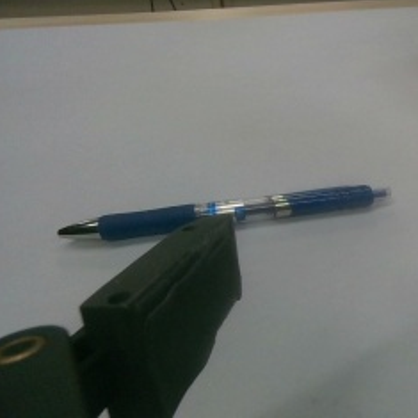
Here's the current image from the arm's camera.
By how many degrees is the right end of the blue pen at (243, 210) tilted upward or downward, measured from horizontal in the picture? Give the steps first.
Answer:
Ends: right (388, 193); left (57, 231)
Result: 7° upward
